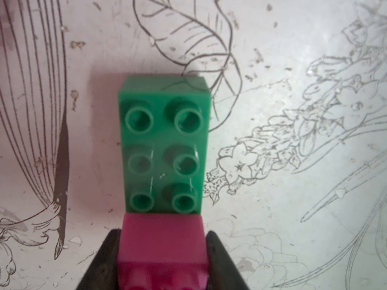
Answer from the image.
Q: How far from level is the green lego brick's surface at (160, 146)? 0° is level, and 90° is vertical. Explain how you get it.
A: Normal (right, down, forward): [0.10, 0.47, -0.88]
Up: [0.07, 0.53, -0.84]
Result: 4°.
